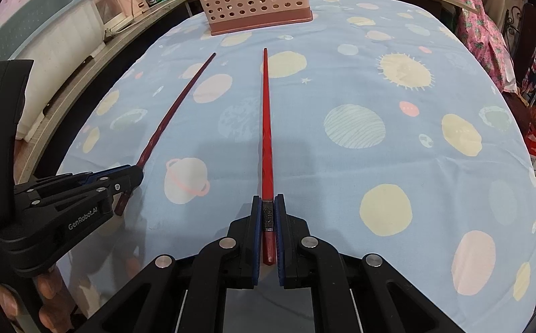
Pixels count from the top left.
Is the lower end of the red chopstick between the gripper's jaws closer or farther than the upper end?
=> closer
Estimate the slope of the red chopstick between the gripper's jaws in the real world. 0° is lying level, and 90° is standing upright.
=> 2°
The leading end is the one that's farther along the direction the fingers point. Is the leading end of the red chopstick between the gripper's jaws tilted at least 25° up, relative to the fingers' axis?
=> yep
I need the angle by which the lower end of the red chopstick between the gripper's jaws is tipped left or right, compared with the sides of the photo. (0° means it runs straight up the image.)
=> right by 1°
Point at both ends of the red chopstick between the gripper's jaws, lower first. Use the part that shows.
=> column 269, row 265 and column 265, row 48
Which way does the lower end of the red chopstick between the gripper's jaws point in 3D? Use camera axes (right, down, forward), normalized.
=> (0.02, 0.84, -0.54)
